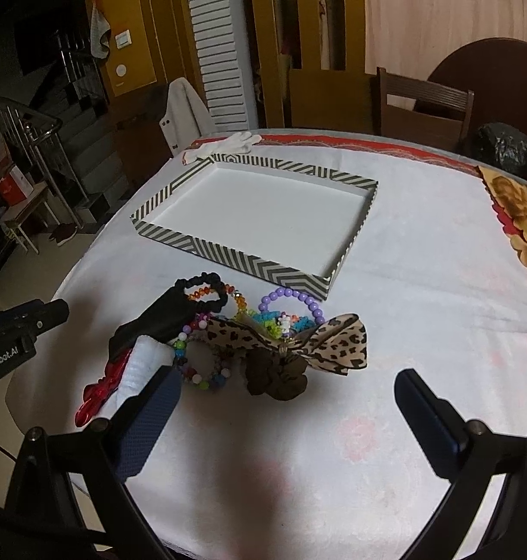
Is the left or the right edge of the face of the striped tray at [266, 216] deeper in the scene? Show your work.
Normal (right, down, forward): (-0.13, -0.61, -0.78)
Result: left

